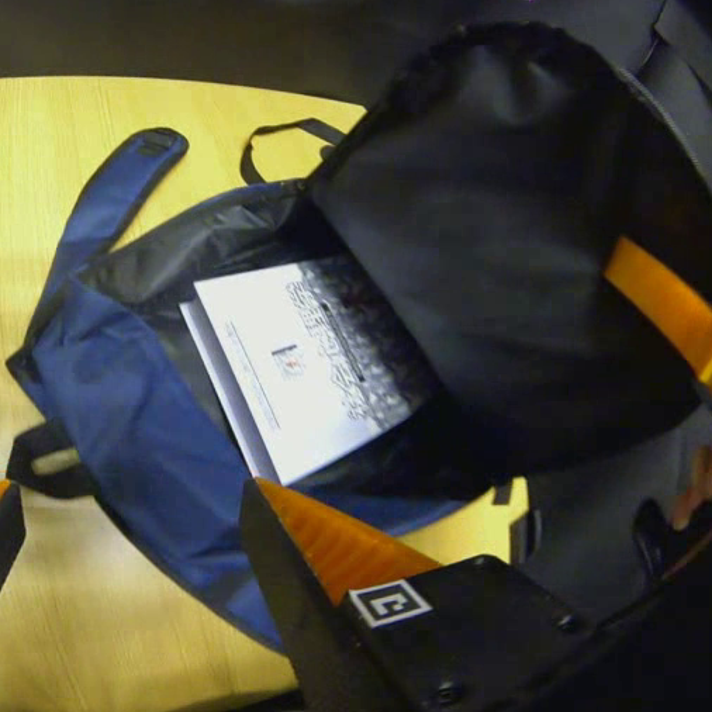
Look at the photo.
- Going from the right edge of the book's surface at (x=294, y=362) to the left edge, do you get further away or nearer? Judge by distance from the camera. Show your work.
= Normal (right, down, forward): x=0.61, y=-0.24, z=-0.76
Result: Nearer.
